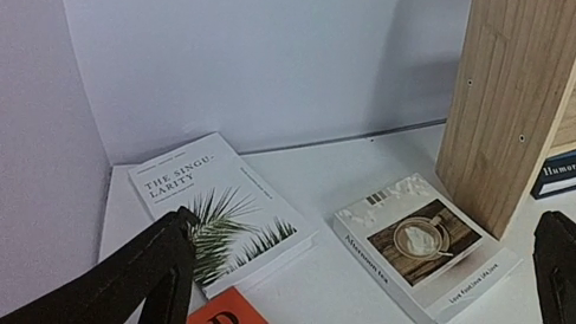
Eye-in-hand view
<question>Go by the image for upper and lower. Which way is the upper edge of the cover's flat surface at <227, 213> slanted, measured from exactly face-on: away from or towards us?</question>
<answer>away</answer>
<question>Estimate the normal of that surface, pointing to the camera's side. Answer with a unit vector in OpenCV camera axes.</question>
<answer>[-0.04, -0.71, -0.70]</answer>
